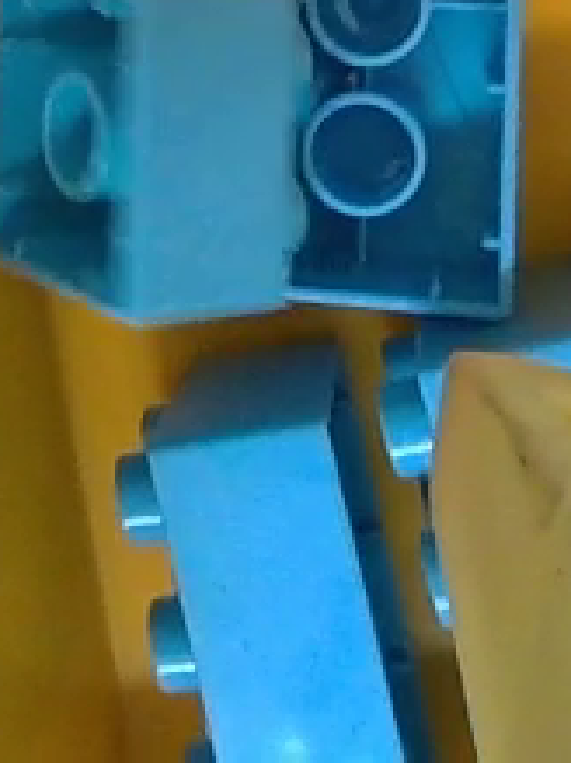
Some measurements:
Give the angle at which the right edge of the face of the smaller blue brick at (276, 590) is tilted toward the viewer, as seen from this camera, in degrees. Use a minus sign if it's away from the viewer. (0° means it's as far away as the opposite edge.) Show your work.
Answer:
Normal (right, down, forward): [-0.11, 0.28, -0.95]
Result: 8
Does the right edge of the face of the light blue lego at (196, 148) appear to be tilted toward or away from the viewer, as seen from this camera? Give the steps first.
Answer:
Normal (right, down, forward): [0.58, 0.28, -0.77]
Result: Away from the viewer.
